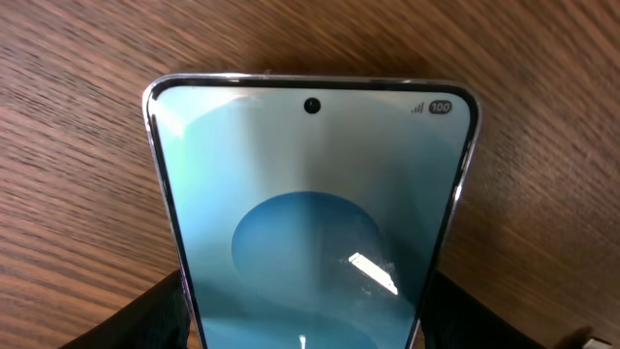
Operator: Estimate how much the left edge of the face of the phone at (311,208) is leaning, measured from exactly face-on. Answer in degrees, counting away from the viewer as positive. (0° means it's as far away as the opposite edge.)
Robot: -1
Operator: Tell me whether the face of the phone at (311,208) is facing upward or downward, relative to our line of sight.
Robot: Downward.
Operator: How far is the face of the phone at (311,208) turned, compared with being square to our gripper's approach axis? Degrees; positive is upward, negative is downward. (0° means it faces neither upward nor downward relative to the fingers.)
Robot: -1
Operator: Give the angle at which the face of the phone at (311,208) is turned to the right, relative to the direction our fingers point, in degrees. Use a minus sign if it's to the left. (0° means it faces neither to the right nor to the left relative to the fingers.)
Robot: 1
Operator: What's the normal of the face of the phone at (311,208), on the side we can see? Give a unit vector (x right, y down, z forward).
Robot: (0.01, 0.45, -0.89)
